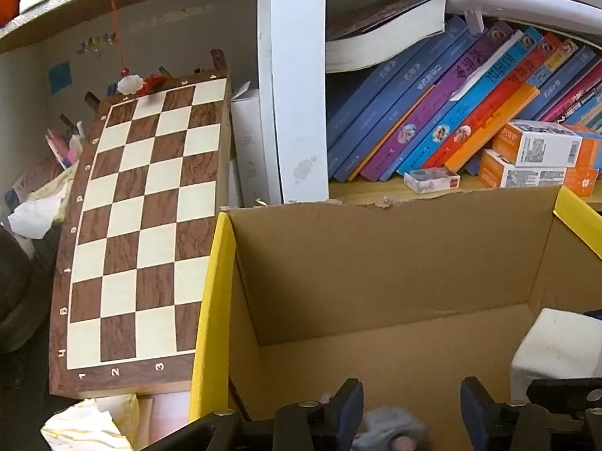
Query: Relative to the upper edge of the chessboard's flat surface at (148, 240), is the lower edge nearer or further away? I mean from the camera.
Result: Nearer
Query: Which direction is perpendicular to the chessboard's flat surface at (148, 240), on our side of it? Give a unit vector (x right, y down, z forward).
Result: x=-0.06, y=-0.50, z=-0.87
